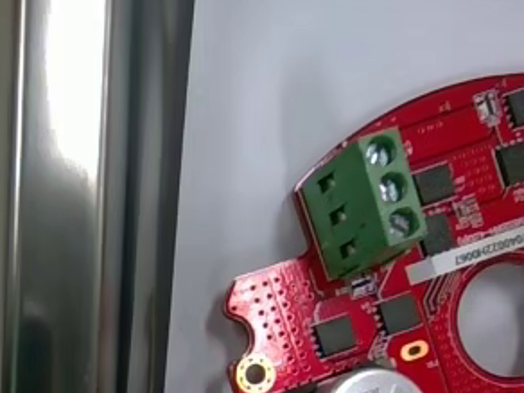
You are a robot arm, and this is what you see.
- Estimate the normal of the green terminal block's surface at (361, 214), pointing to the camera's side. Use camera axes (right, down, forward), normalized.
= [-0.80, 0.14, -0.59]
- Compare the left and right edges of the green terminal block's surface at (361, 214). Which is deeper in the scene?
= The left edge.
